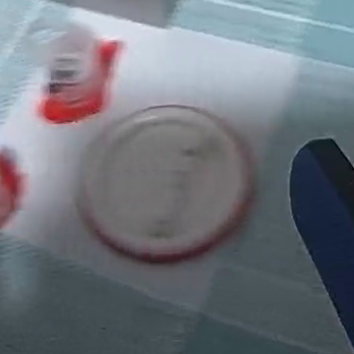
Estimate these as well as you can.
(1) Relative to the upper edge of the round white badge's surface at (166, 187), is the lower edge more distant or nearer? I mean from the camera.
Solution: Nearer.
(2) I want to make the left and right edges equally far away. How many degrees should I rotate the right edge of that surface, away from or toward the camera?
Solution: Turn it away from the camera by 9 degrees.
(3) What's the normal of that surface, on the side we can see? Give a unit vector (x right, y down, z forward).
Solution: x=-0.14, y=-0.41, z=-0.90
